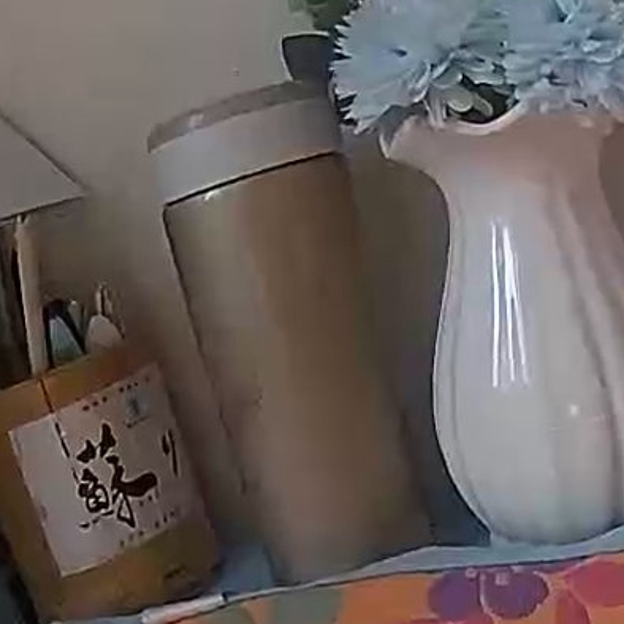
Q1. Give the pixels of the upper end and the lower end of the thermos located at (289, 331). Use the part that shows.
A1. (237, 95) and (352, 570)

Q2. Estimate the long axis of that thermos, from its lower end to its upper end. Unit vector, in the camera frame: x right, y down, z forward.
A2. [-0.25, -0.95, -0.17]

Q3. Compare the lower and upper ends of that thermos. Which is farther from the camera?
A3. the lower end

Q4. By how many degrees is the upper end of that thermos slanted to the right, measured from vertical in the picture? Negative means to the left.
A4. -14

